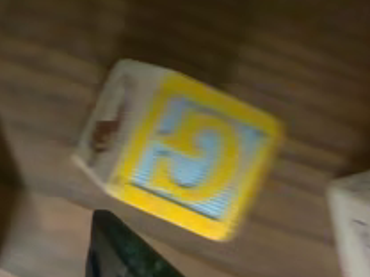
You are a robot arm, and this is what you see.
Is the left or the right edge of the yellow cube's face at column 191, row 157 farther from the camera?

The right edge.

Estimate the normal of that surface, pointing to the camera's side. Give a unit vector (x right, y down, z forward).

[0.40, 0.21, -0.89]

